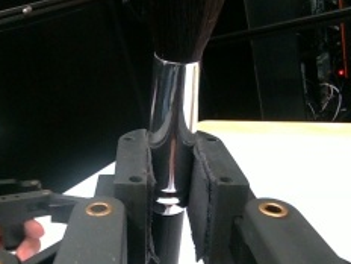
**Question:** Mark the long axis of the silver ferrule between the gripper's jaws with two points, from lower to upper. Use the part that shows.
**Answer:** [172, 215] and [174, 57]

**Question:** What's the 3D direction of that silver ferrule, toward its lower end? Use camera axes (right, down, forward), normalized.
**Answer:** x=-0.01, y=0.95, z=0.32

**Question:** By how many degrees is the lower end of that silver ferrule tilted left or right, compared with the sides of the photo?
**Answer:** left by 1°

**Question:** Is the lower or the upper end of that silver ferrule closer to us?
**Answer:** upper

